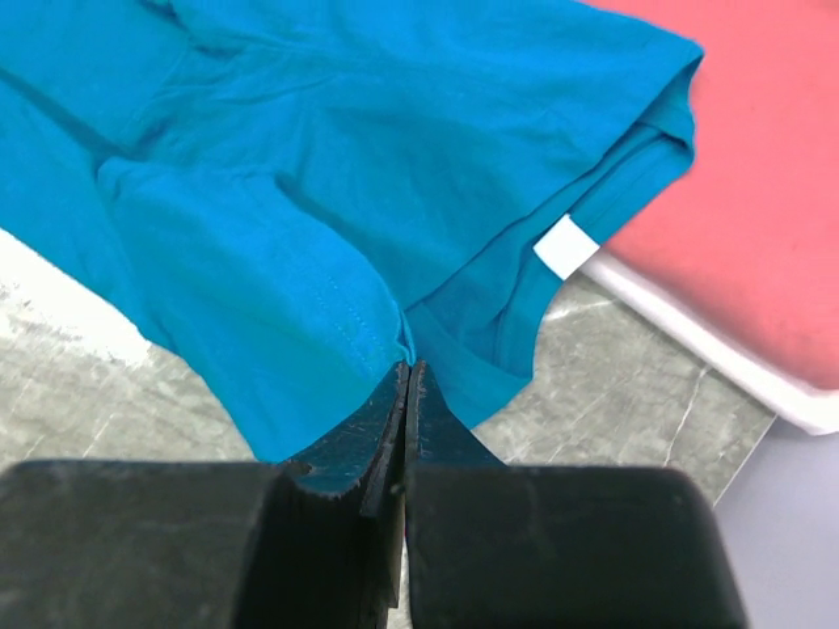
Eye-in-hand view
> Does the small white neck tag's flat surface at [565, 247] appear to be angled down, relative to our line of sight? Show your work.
Normal (right, down, forward): [-0.40, 0.44, -0.80]
Result: yes
